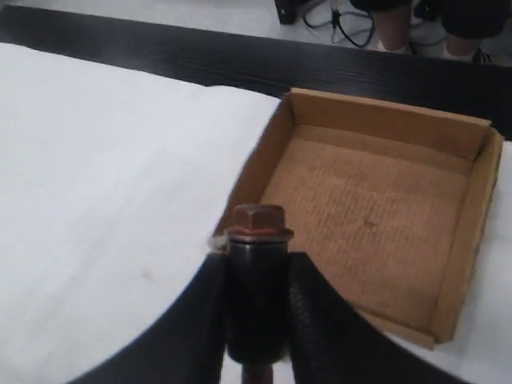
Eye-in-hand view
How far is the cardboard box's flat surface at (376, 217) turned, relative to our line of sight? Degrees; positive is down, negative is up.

-21

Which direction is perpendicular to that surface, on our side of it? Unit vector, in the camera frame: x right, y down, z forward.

[-0.26, -0.42, -0.87]

